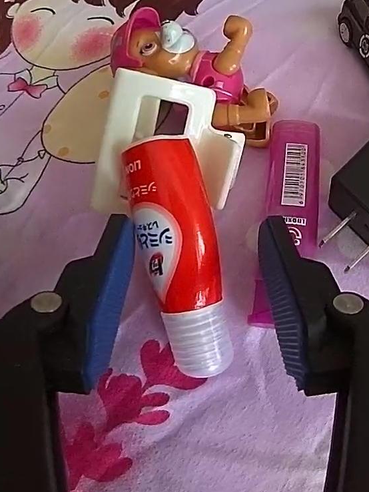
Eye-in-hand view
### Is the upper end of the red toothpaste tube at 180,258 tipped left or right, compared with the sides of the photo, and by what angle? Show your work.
Ends: upper 158,136; lower 205,377
Result: left by 11 degrees

